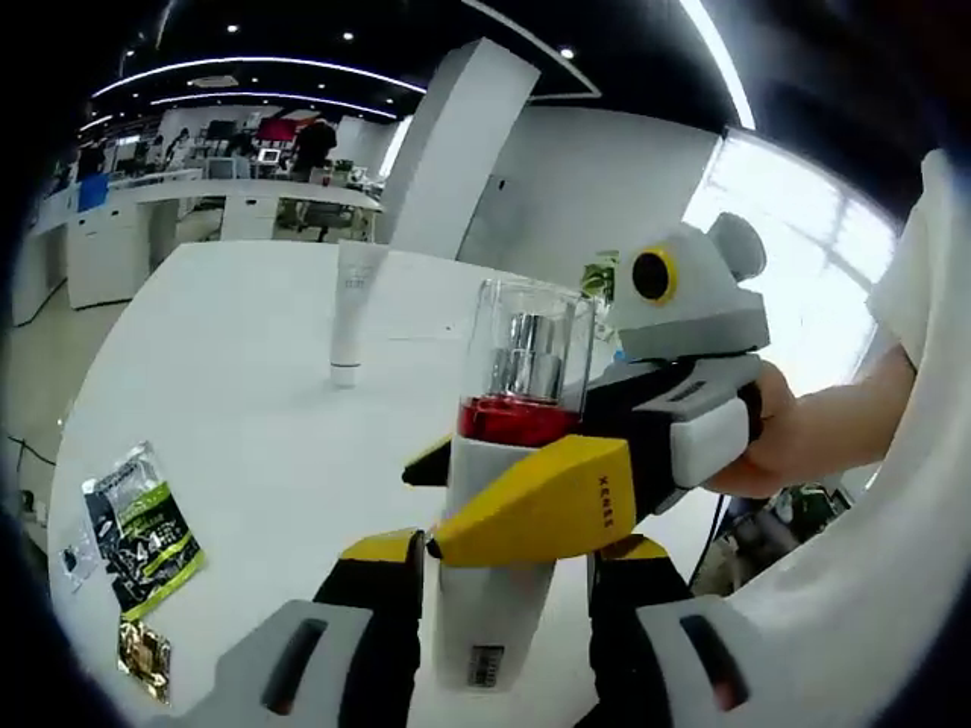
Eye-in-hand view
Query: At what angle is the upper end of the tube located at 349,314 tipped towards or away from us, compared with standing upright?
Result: Away from us by 1°
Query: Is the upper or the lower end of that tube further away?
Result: The lower end
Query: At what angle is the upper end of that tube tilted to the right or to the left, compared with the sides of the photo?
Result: To the right by 8°
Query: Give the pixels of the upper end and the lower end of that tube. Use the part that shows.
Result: 362,241 and 341,387
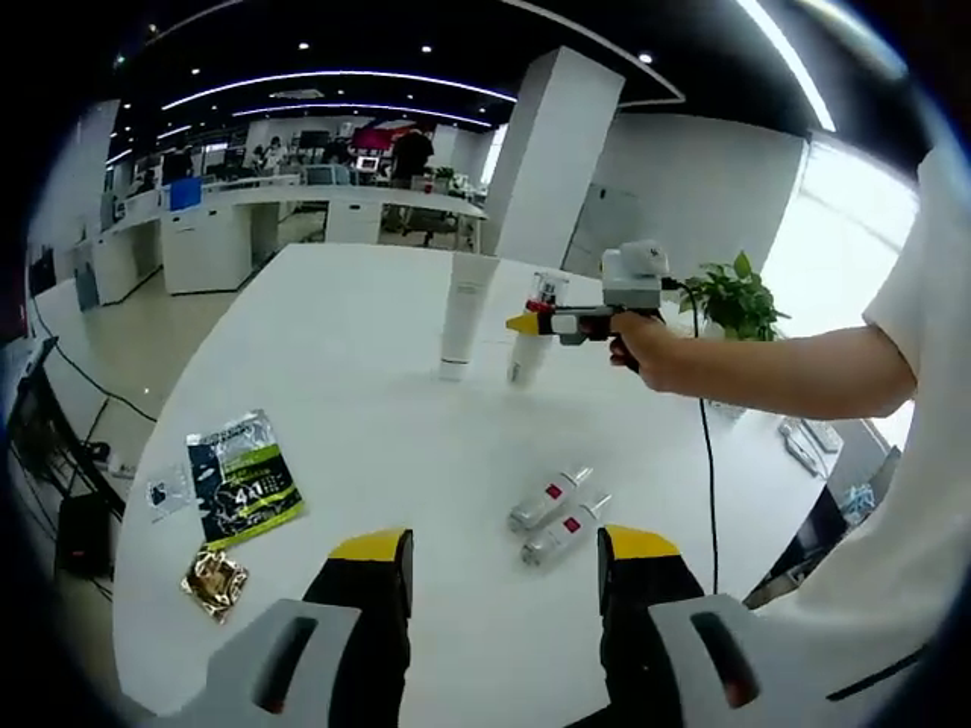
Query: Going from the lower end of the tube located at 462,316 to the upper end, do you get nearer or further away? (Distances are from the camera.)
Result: Nearer
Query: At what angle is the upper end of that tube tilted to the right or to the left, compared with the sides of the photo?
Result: To the right by 12°
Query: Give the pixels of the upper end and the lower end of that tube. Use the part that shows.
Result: 477,253 and 449,379
